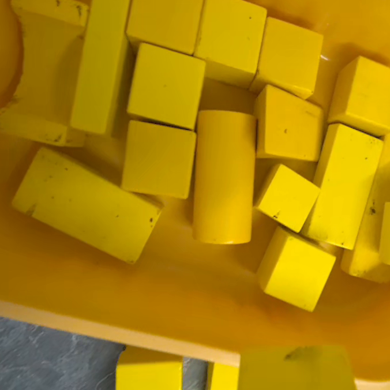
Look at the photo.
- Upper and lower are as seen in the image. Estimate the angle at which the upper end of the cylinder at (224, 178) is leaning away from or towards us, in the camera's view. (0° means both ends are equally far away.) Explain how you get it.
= Ends: upper (229, 111); lower (220, 244)
Axis, lower to upper (right, down, forward): [0.06, -1.00, -0.07]
Result: towards by 2°
